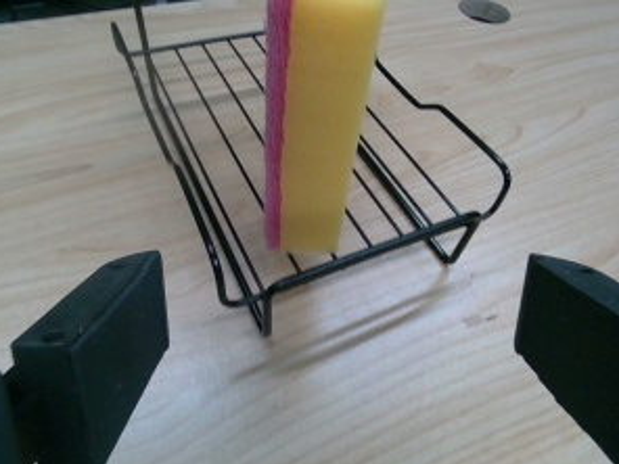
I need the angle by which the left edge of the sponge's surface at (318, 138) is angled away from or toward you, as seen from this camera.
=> 3° toward me
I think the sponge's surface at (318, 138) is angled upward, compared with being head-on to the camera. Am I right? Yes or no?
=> no
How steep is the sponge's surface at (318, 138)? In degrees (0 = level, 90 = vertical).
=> 87°
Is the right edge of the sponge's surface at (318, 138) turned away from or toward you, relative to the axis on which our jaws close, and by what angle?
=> 1° away from me
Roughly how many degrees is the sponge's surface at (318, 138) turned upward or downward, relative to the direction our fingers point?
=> 34° downward
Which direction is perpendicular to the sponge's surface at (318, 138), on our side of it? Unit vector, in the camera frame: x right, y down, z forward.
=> x=0.03, y=0.76, z=-0.65
